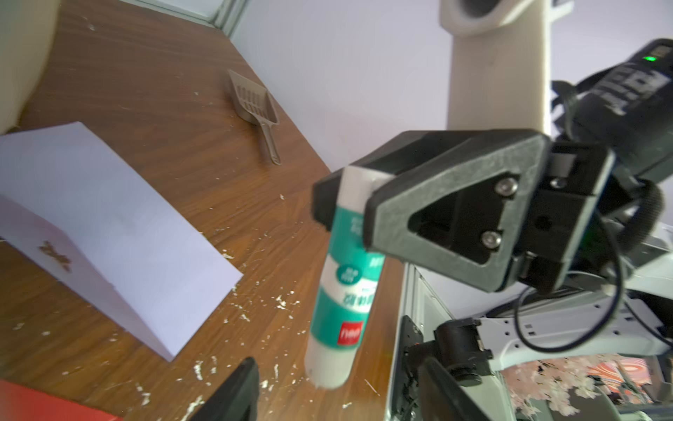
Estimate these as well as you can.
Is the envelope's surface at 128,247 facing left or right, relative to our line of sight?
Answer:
Right
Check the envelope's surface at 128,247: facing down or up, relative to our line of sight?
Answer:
Up
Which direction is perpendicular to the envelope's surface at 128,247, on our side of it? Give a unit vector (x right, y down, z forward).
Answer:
[0.70, -0.51, -0.50]
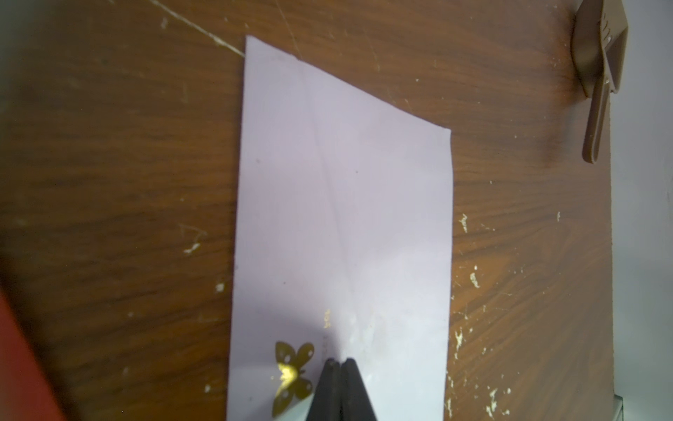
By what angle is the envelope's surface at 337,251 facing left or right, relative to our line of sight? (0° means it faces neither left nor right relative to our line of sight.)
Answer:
32° right
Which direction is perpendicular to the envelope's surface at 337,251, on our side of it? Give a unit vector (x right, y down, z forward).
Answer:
[0.52, -0.05, -0.85]
